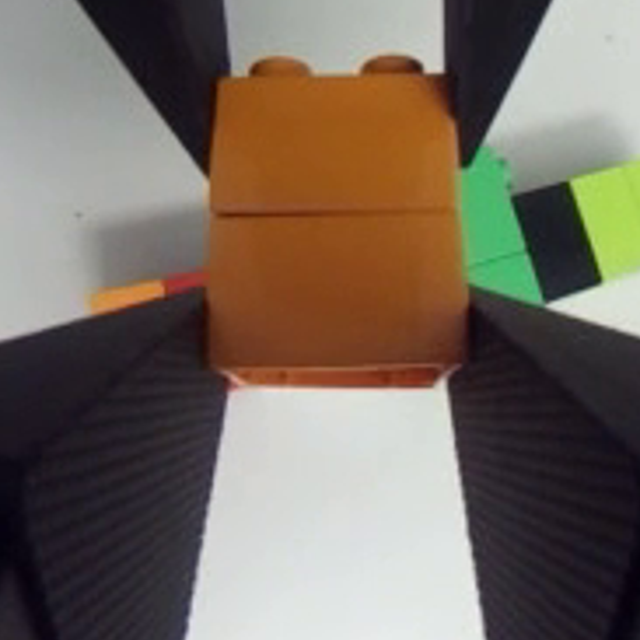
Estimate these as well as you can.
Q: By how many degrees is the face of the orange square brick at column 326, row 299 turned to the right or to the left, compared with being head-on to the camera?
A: 2° left
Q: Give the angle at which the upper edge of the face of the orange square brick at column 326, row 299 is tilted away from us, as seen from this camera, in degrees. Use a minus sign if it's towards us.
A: 7
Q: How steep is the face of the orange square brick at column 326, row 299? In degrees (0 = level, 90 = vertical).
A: 10°
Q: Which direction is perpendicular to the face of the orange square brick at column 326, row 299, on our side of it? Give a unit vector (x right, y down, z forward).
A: (-0.05, -0.09, -0.99)
